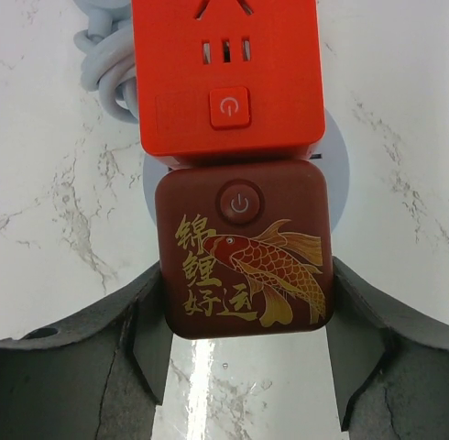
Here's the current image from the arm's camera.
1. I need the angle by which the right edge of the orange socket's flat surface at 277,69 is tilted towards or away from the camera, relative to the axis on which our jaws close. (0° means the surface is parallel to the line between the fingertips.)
towards by 1 degree
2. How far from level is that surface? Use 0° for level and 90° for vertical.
3 degrees
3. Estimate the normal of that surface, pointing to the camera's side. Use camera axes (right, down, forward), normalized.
x=-0.11, y=0.03, z=-0.99
